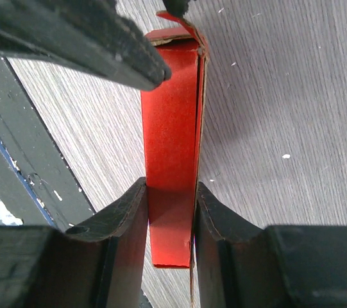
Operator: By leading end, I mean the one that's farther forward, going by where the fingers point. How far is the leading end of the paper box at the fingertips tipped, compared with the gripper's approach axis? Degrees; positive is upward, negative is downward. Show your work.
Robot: Ends: upper 185,13; lower 166,267
Axis, lower to upper (right, down, forward): x=0.06, y=-0.87, z=-0.49
Fingers: x=0.01, y=-0.77, z=0.64
Result: 69
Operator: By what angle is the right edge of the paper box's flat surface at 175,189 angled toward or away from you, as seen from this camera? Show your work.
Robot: Normal (right, down, forward): x=-0.15, y=0.45, z=-0.88
Result: 10 deg toward
